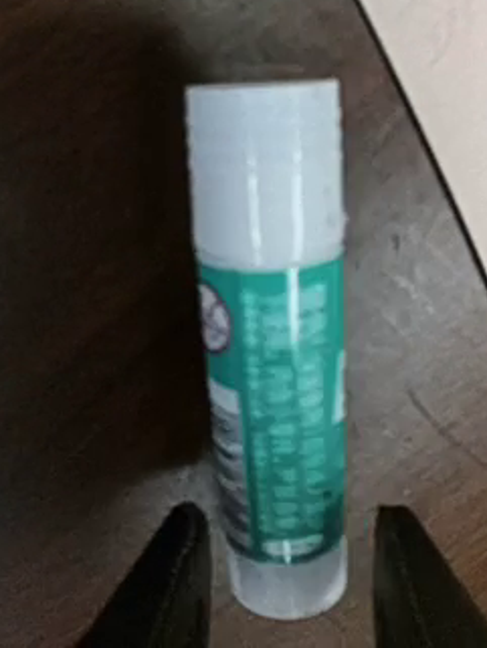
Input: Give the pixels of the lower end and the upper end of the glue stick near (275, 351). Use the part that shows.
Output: (291, 619) and (261, 84)
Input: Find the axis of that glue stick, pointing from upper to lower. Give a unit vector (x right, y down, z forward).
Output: x=0.06, y=0.92, z=0.39
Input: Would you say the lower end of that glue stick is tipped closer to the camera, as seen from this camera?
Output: No.
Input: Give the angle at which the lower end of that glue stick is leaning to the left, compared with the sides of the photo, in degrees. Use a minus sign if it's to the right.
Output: -3
